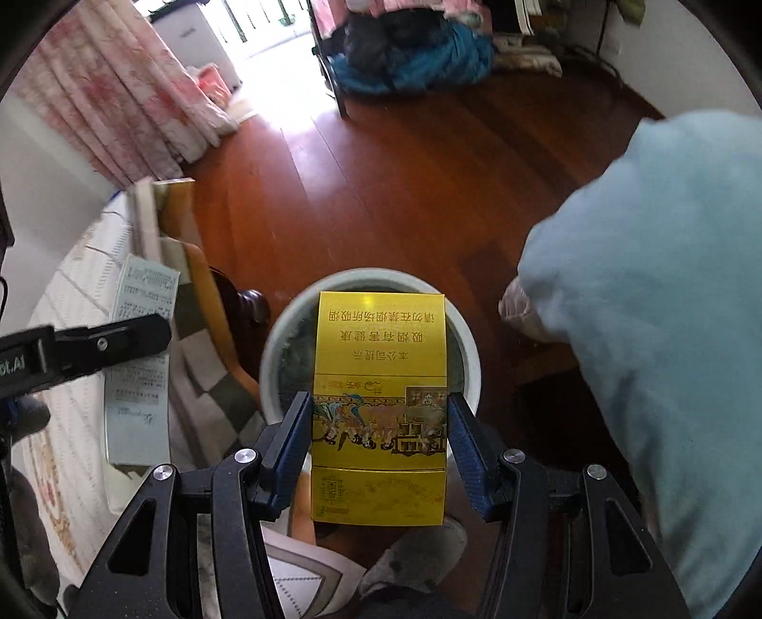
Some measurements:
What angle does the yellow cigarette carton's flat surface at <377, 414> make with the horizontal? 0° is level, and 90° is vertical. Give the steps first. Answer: Normal (right, down, forward): [-0.02, -0.32, -0.95]
Up: [-0.16, -0.32, -0.93]
Result: 8°
